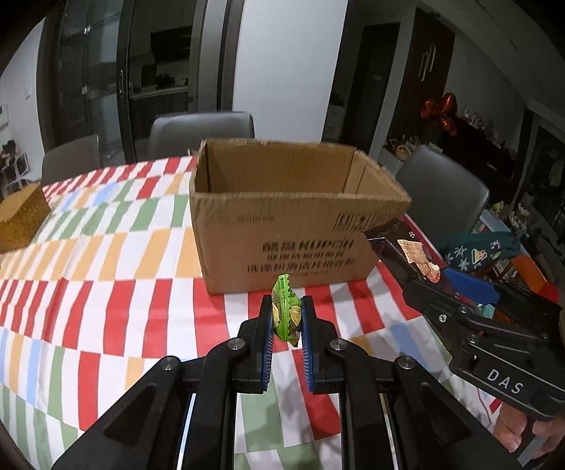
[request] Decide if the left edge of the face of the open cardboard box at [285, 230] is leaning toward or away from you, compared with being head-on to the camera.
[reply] toward
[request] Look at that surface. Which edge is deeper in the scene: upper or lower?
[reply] lower
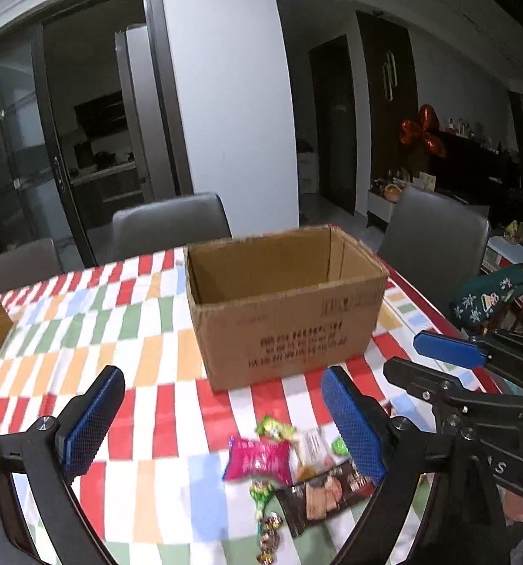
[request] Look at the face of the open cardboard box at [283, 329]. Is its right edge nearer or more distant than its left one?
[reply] more distant
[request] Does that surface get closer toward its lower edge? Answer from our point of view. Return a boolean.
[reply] false
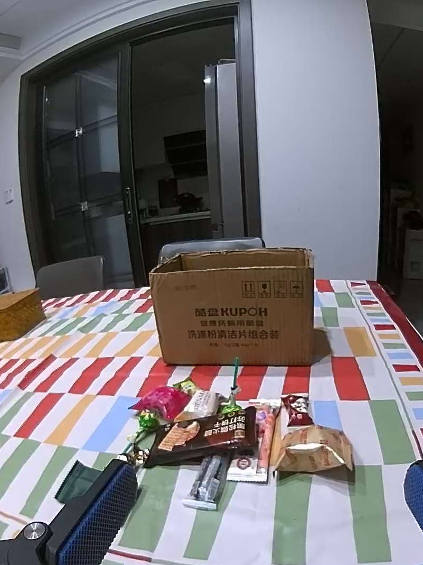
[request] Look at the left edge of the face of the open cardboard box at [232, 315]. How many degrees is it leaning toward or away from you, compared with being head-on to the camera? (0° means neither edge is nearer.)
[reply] 12° away
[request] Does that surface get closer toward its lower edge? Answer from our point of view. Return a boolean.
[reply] false
